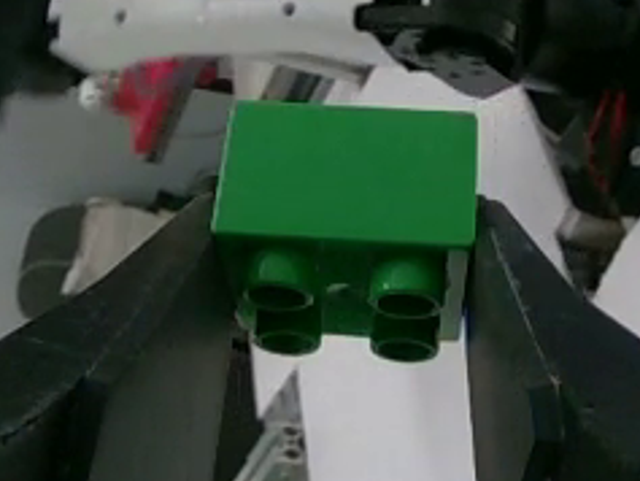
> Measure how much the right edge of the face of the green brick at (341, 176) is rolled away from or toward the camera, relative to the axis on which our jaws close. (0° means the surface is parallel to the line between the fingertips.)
1° toward
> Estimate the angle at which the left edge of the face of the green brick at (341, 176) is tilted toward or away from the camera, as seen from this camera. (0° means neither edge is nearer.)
4° away
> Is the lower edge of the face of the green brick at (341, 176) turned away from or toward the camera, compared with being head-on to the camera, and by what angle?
21° toward
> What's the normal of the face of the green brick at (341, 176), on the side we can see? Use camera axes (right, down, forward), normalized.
x=-0.08, y=-0.30, z=-0.95
